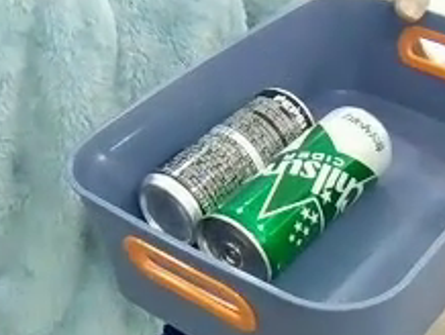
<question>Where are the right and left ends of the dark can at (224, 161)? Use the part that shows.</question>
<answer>(301, 100) and (150, 224)</answer>
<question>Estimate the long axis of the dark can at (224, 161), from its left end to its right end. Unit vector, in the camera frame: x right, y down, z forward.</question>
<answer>x=0.63, y=-0.54, z=0.56</answer>
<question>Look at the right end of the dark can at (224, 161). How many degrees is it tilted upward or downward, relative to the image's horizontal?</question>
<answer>Upward by 39 deg.</answer>
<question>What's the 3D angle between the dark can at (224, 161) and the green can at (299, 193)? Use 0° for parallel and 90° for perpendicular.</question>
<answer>2 deg.</answer>
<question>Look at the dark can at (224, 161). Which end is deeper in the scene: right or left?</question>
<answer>The right end.</answer>
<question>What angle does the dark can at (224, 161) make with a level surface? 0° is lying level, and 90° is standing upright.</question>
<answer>1 deg.</answer>
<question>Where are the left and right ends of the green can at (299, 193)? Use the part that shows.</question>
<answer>(222, 267) and (378, 121)</answer>
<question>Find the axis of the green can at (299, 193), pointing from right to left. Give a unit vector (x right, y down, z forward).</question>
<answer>x=-0.63, y=0.56, z=-0.53</answer>
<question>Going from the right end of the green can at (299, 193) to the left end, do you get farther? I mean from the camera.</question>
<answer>No.</answer>
